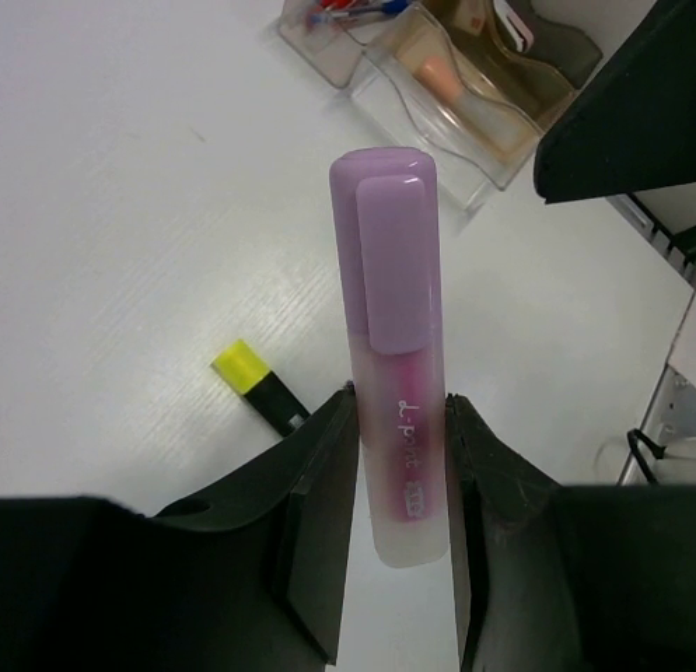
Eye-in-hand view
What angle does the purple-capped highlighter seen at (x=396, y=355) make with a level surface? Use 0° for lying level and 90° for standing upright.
35 degrees
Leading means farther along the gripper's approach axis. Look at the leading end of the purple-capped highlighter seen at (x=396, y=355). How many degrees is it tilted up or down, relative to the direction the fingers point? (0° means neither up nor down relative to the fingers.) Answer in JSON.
{"direction": "up", "degrees": 67}
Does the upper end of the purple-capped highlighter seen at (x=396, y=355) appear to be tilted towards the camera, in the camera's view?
Yes
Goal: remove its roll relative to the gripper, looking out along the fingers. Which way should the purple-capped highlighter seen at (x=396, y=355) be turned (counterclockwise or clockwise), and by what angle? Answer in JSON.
{"turn": "clockwise", "degrees": 1}
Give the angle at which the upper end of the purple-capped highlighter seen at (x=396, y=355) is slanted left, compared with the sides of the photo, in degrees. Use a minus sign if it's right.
3
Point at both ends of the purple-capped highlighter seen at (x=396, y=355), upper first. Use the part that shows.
(x=385, y=148) and (x=408, y=566)
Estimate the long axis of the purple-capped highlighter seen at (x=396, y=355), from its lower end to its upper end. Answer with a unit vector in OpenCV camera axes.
[-0.09, -0.89, -0.44]
